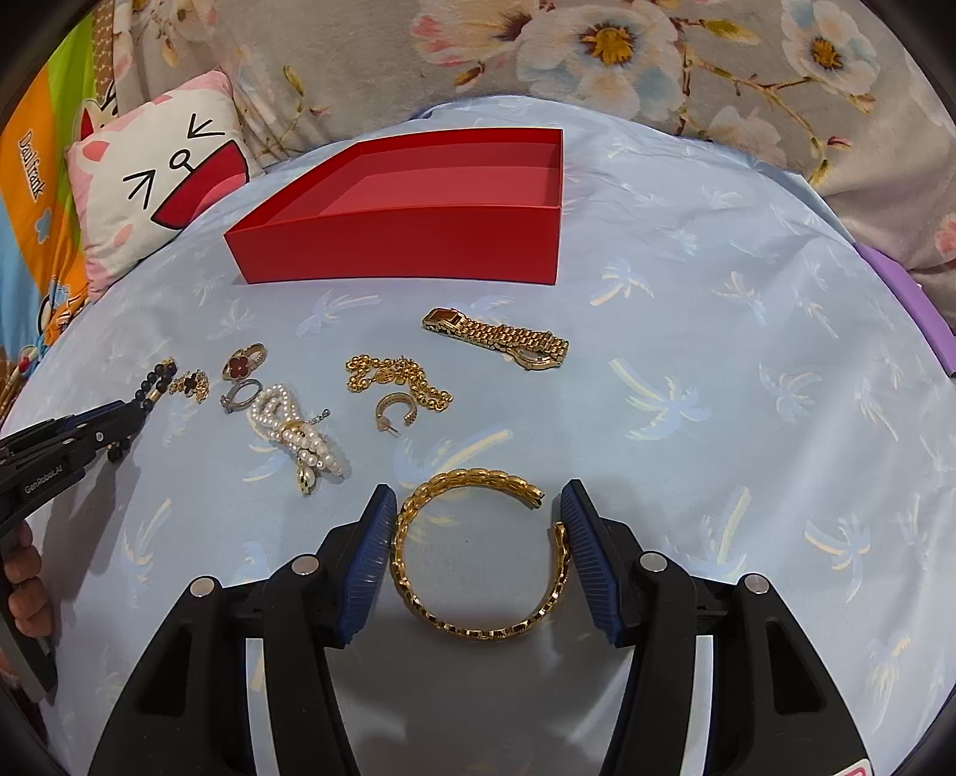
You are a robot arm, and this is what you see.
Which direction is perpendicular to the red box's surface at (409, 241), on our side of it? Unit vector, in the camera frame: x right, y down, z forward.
(-0.20, 0.77, -0.61)
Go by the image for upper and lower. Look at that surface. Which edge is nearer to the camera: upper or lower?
the upper edge
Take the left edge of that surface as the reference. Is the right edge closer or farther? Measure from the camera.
closer
